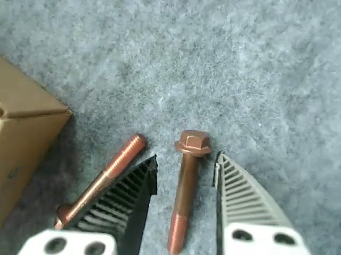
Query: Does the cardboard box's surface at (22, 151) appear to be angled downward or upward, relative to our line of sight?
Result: down
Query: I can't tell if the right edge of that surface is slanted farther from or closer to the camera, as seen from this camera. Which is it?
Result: farther
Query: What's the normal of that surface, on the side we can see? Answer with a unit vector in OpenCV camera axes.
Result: x=0.80, y=0.59, z=-0.04
